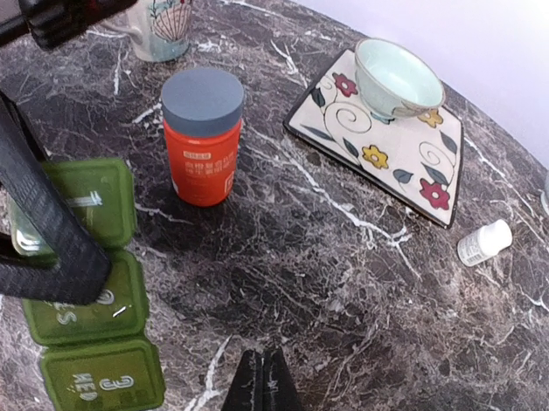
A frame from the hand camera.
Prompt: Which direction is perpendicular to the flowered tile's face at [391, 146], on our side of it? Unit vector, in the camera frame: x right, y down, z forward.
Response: x=0.20, y=-0.47, z=-0.86

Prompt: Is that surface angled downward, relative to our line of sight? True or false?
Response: false

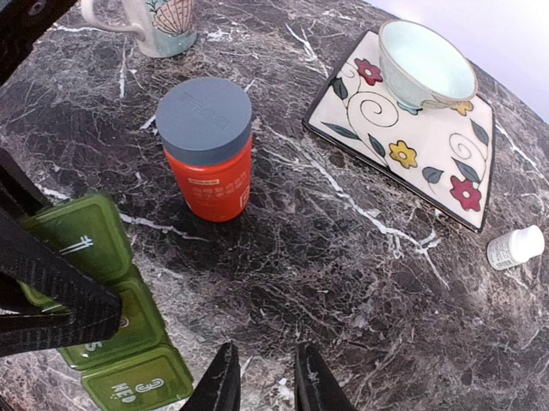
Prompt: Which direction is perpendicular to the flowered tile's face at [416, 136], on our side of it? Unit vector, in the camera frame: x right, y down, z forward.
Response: x=0.12, y=-0.37, z=-0.92

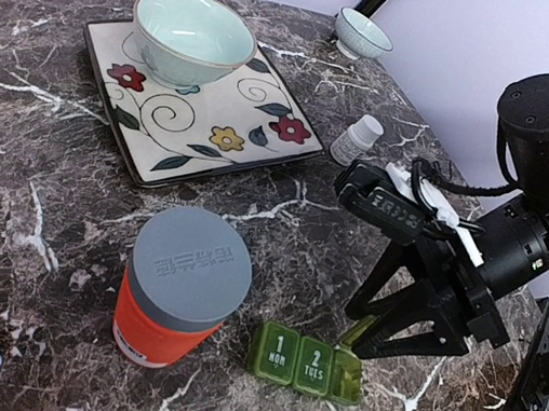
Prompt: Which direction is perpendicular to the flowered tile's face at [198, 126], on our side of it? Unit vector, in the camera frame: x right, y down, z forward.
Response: x=0.48, y=-0.55, z=-0.69

